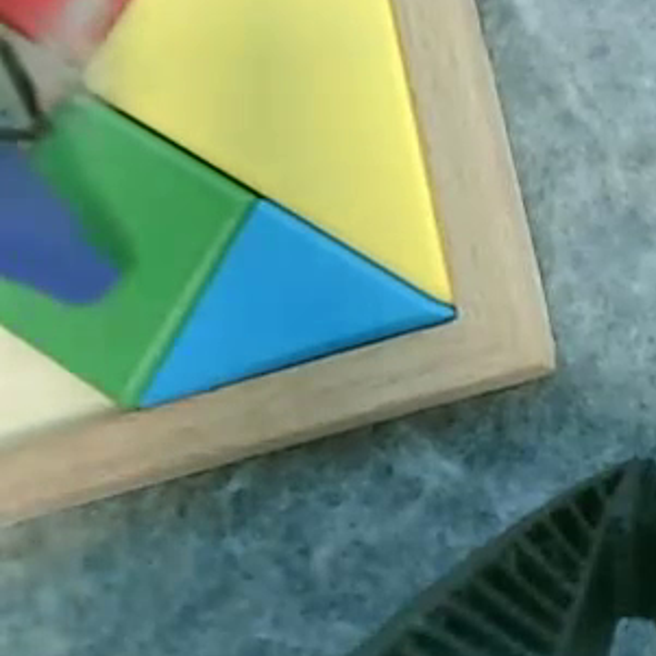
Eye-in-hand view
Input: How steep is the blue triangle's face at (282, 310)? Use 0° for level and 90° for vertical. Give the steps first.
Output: Normal (right, down, forward): (-0.48, -0.09, -0.87)
Up: (-0.49, -0.11, -0.86)
Result: 2°.
